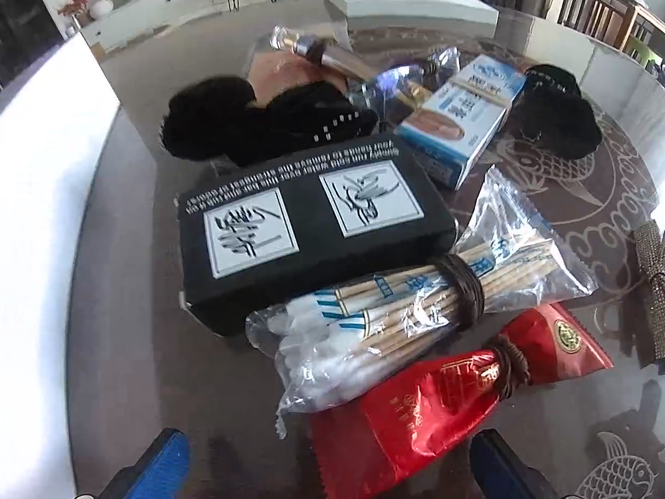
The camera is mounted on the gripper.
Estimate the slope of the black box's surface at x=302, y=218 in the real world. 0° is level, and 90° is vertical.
1 degree.
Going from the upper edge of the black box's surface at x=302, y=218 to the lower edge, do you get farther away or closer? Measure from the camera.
Closer.
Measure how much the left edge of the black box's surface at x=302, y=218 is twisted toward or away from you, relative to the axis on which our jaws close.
Away from me by 4 degrees.
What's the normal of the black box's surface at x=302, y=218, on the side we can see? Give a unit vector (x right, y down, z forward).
[-0.04, -0.54, -0.84]
